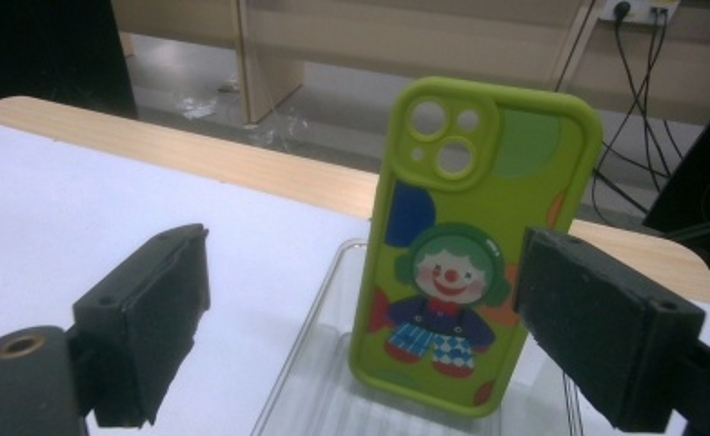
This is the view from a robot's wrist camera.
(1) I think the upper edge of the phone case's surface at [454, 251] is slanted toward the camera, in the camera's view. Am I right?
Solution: Yep.
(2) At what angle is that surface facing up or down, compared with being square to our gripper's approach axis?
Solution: Down by 4 deg.
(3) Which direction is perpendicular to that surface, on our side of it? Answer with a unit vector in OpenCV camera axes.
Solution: x=-0.22, y=0.35, z=-0.91
